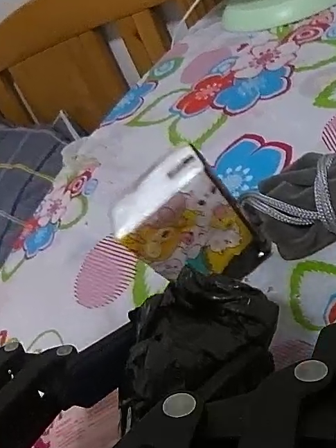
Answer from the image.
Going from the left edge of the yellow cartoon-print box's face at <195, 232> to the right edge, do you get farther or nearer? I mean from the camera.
farther
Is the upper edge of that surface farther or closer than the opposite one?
closer
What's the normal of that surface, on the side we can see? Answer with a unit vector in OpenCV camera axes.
x=0.33, y=0.59, z=-0.74
